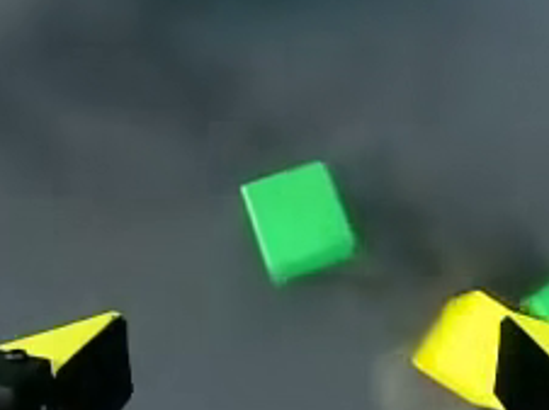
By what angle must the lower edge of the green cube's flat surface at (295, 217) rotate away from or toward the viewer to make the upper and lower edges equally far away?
turn it 8° away from the viewer
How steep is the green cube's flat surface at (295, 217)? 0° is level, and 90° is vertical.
7°
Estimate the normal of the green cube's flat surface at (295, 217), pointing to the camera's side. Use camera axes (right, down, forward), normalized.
[-0.06, -0.17, -0.98]
